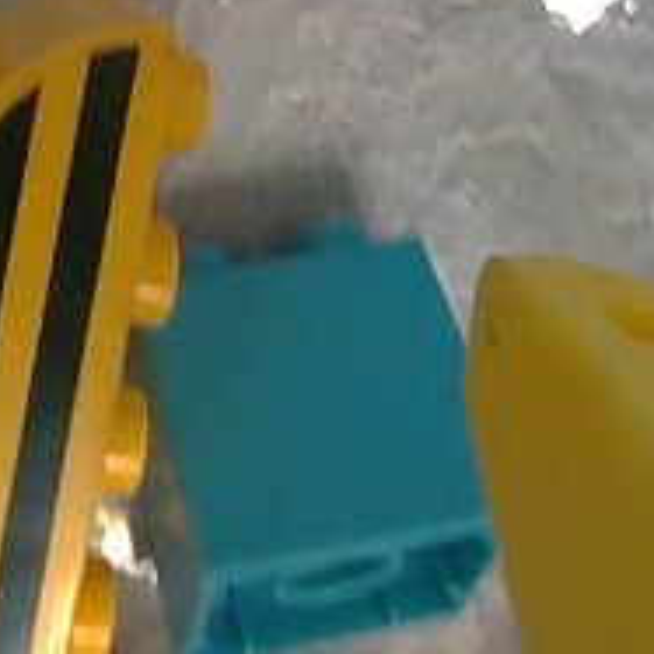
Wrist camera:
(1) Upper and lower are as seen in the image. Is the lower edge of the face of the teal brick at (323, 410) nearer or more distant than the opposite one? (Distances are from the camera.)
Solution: Nearer
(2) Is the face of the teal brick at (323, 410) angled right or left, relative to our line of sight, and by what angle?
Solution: 8 deg right
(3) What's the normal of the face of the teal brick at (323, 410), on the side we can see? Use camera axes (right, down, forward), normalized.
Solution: x=0.13, y=-0.43, z=-0.90
